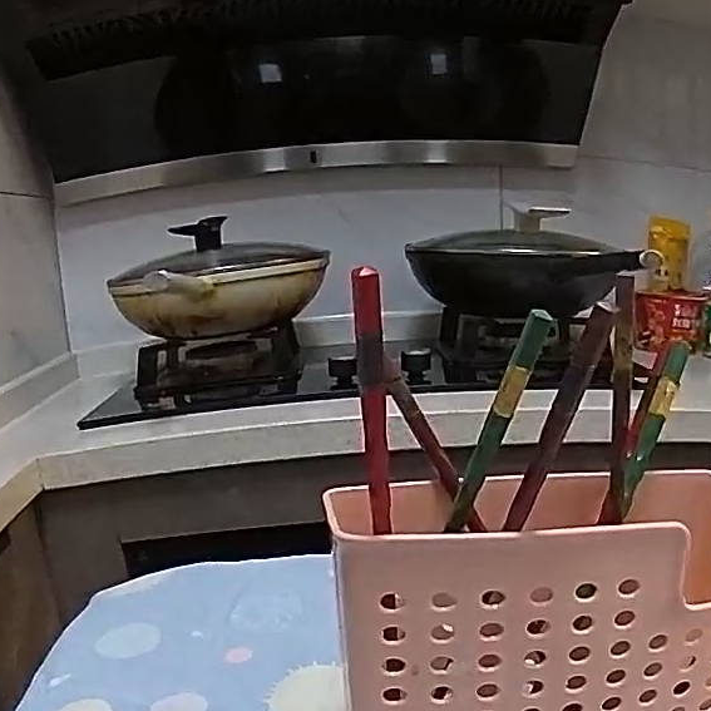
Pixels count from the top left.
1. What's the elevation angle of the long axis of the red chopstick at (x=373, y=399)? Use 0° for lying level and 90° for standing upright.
73°
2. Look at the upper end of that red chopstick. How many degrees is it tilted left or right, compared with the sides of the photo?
4° left
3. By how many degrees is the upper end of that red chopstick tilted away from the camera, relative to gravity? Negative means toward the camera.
-17
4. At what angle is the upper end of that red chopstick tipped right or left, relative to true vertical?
1° left
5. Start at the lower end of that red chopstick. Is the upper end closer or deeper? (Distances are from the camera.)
Closer
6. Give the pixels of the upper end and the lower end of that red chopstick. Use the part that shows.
(x=364, y=266) and (x=382, y=534)
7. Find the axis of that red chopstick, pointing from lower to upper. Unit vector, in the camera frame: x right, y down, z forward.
(-0.07, -0.90, -0.43)
